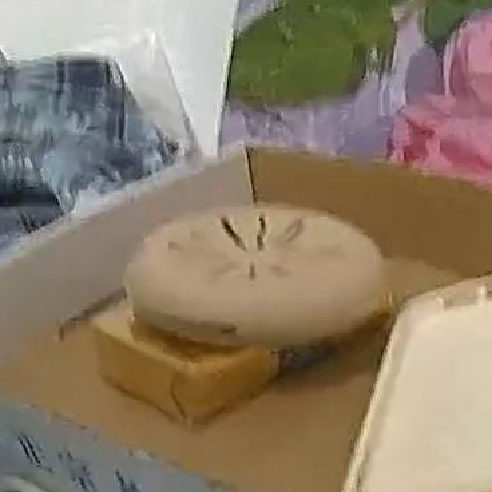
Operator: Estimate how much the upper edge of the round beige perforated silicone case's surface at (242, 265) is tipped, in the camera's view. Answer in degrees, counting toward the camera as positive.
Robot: -62
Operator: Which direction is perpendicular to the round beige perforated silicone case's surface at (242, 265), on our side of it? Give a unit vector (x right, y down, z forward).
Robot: [-0.06, -0.89, -0.44]
